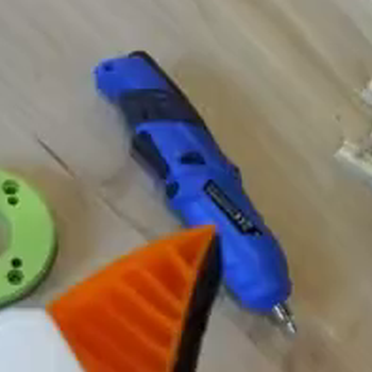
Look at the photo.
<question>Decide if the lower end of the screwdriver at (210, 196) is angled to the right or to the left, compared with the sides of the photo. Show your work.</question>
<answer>Ends: lower (299, 329); upper (114, 54)
Result: right</answer>
